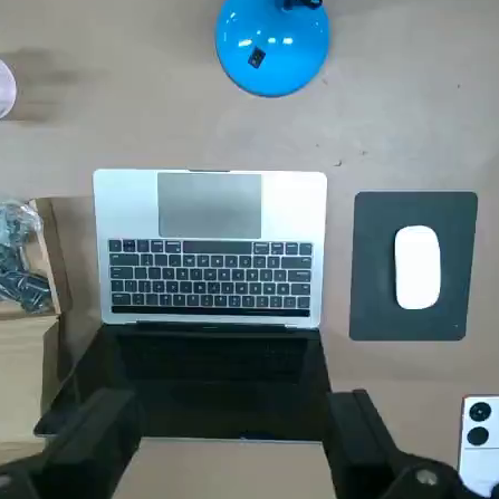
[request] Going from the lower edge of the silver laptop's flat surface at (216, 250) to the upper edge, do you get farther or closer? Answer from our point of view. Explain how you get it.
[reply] Normal (right, down, forward): (-0.04, 0.17, -0.98)
Result: Closer.
